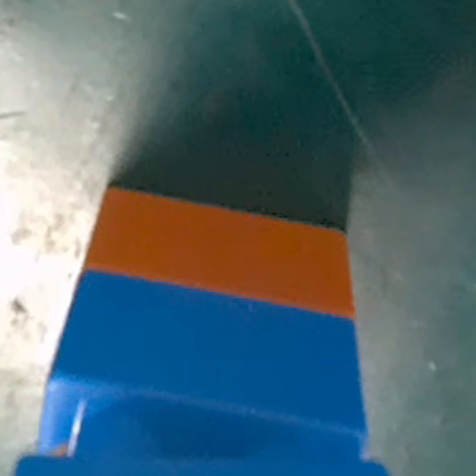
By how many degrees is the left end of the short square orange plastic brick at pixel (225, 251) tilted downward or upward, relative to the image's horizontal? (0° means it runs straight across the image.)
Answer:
12 degrees up
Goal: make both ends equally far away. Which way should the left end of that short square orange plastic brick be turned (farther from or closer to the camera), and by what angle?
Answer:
turn it 3 degrees farther from the camera
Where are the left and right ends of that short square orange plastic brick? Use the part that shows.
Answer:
(92, 224) and (360, 279)
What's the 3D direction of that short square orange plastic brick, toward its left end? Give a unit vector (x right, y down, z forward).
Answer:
(-0.98, -0.18, -0.07)
